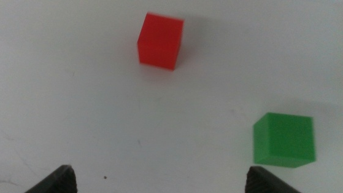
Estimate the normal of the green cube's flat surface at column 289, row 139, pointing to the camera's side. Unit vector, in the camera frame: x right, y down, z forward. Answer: [0.01, -0.40, -0.92]
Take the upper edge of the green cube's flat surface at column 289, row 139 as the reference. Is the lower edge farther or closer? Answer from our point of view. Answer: closer
